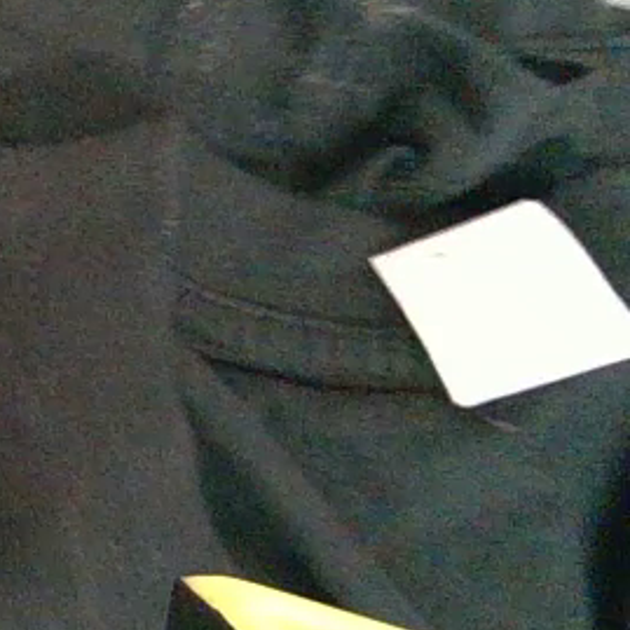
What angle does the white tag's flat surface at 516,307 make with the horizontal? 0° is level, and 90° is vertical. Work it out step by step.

Normal (right, down, forward): (0.02, -0.22, -0.97)
Up: (0.70, 0.08, -0.71)
Result: 47 degrees

